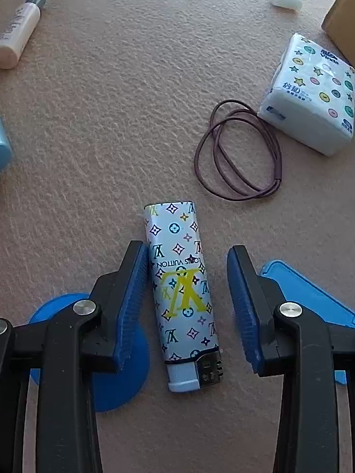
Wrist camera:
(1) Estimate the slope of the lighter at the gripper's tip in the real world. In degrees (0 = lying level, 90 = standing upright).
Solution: 1 degree
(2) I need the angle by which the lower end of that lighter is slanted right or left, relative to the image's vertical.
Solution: right by 9 degrees
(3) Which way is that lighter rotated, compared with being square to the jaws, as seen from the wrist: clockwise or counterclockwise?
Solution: counterclockwise
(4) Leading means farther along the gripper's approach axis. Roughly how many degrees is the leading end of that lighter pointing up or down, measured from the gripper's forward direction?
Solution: up by 50 degrees
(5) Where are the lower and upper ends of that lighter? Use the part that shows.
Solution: (x=196, y=390) and (x=167, y=202)
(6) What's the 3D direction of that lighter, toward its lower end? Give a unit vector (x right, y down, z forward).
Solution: (0.14, 0.97, -0.21)
